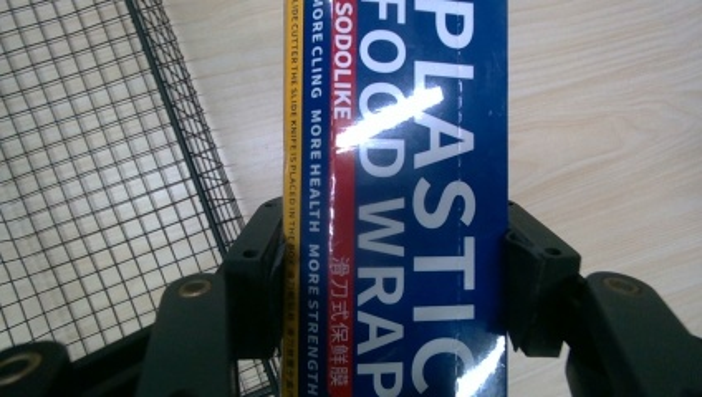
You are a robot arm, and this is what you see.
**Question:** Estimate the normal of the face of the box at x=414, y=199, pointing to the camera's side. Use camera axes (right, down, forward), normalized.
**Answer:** [0.09, -0.02, -1.00]

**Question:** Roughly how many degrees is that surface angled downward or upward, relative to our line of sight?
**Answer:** 1° up

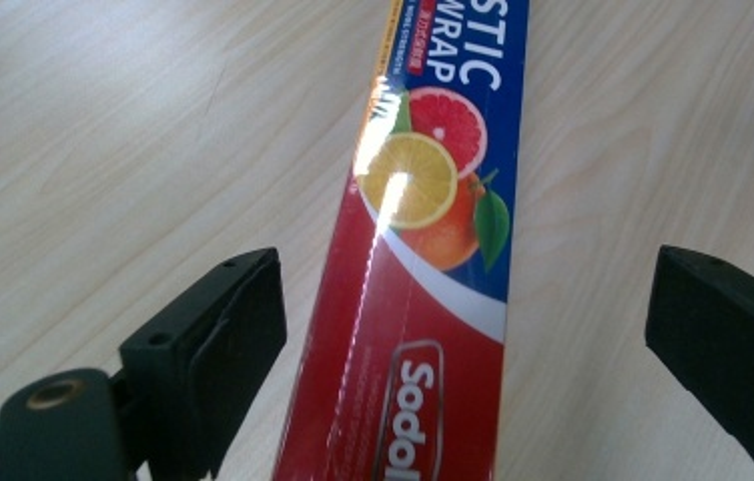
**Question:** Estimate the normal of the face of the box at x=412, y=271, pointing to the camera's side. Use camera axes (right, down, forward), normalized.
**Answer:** [-0.05, -0.34, -0.94]

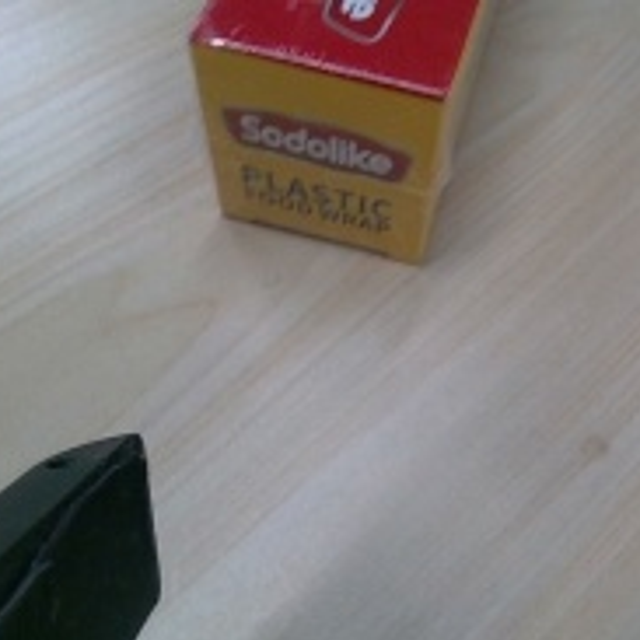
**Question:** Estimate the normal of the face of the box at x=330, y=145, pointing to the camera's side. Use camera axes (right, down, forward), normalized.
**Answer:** [-0.27, 0.78, -0.57]

